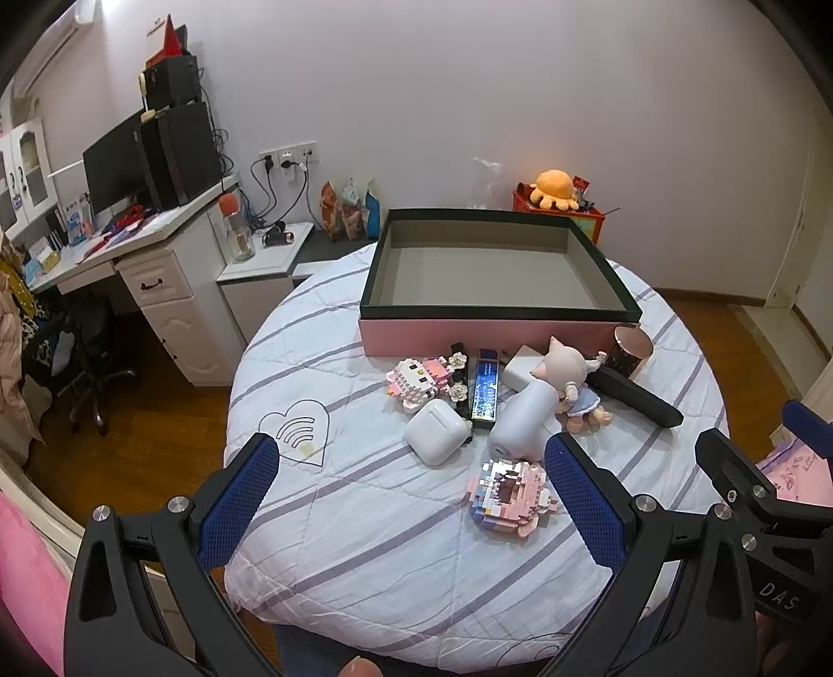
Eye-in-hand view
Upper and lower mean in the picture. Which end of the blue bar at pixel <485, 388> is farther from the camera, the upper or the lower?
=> Upper
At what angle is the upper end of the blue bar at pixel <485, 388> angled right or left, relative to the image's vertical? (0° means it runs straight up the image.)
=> Right by 5 degrees
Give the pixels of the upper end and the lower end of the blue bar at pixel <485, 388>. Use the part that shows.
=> <488, 349> and <482, 427>
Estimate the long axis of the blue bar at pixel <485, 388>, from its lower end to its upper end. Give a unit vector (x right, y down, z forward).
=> x=0.20, y=-0.70, z=0.69
